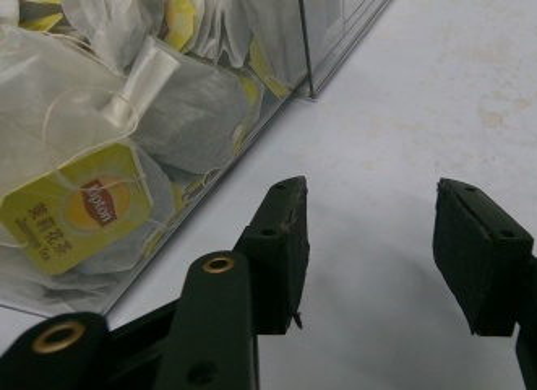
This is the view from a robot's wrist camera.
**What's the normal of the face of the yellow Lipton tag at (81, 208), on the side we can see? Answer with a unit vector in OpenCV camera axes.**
(0.76, 0.37, -0.53)

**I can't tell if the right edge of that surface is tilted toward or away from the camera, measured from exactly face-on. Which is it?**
Away from the camera.

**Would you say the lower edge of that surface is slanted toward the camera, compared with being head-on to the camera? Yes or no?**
No.

